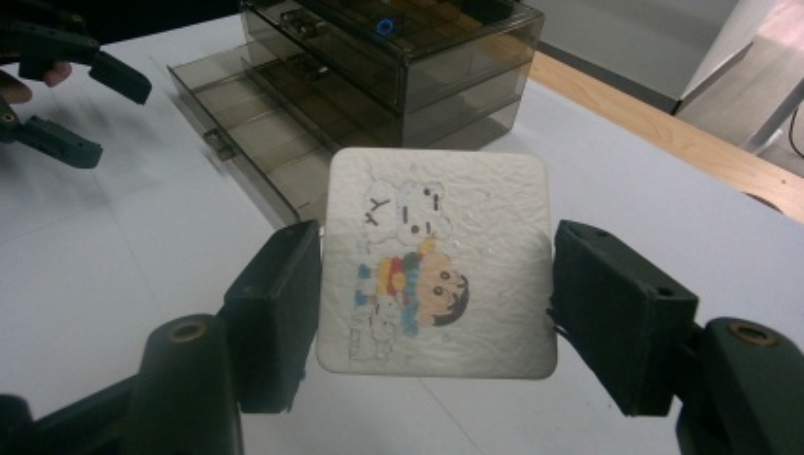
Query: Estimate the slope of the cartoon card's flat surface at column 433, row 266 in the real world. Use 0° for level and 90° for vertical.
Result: 28°
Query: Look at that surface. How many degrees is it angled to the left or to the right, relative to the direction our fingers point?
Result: 0°
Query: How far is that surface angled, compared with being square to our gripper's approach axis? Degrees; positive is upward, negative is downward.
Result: 31
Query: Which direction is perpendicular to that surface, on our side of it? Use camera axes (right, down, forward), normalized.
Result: (0.01, -0.22, -0.98)
